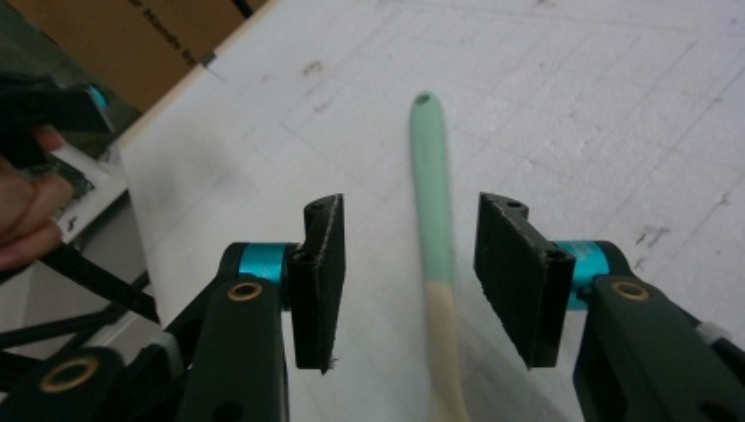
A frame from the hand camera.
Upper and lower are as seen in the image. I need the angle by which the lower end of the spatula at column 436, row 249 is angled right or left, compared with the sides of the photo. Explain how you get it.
Ends: lower column 446, row 421; upper column 427, row 91
Result: Right by 3°
